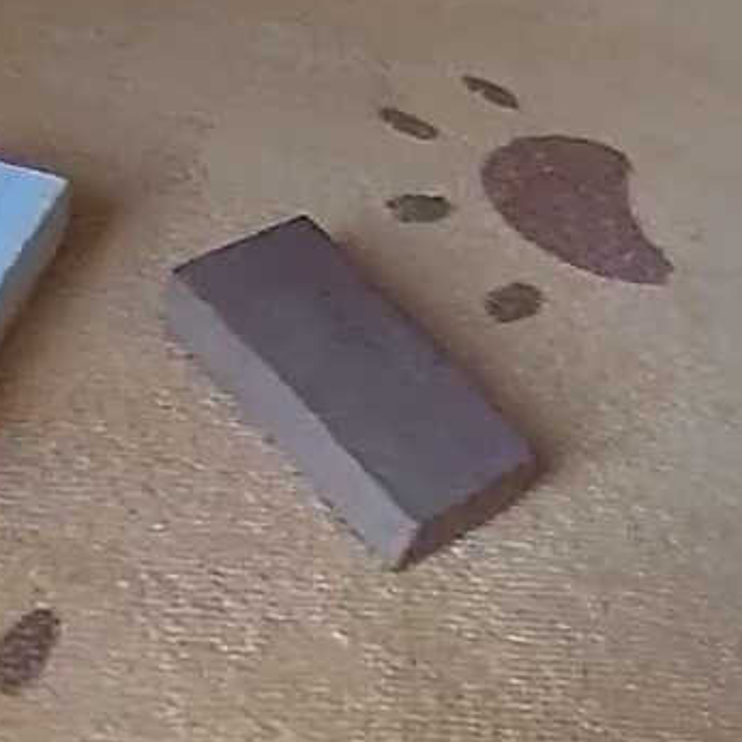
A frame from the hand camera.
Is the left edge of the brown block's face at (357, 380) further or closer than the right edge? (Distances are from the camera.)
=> Closer.
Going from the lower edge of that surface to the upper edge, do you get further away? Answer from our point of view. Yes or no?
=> Yes.
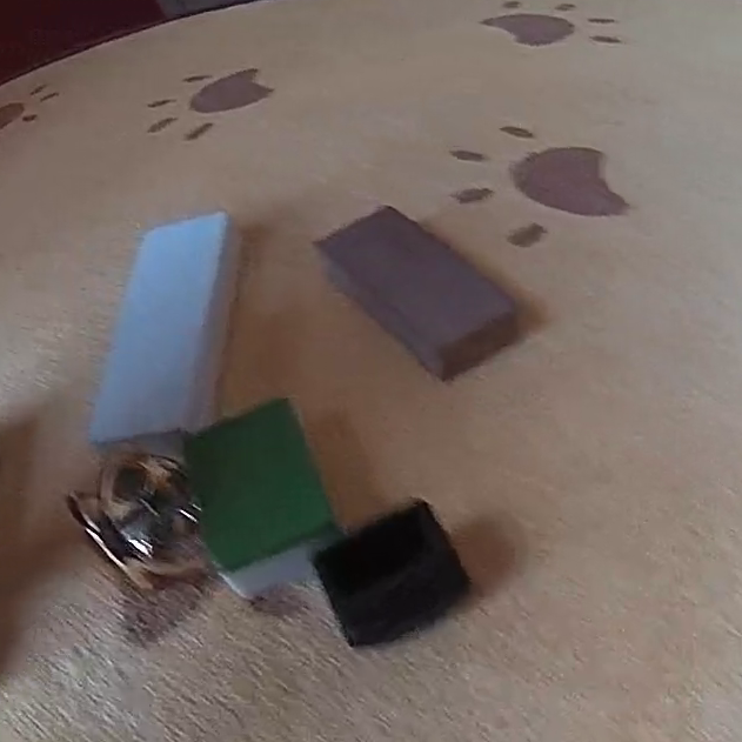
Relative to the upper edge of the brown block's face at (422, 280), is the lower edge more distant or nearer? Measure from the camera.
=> Nearer.
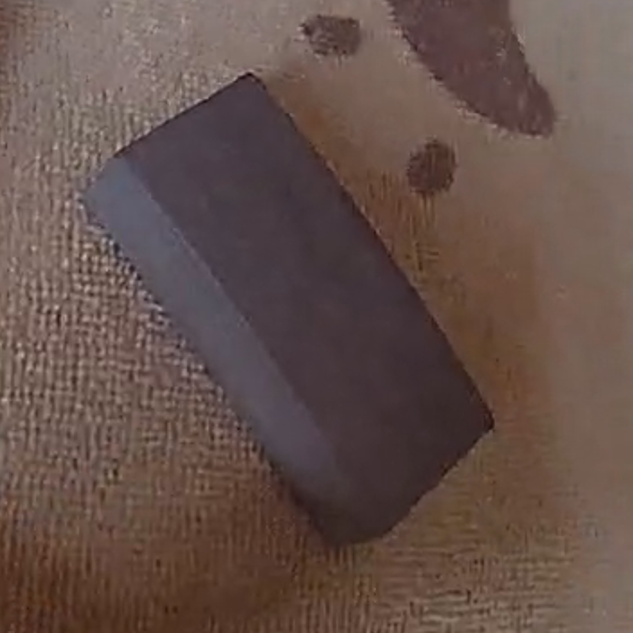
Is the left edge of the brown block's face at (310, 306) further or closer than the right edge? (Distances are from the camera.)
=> Closer.
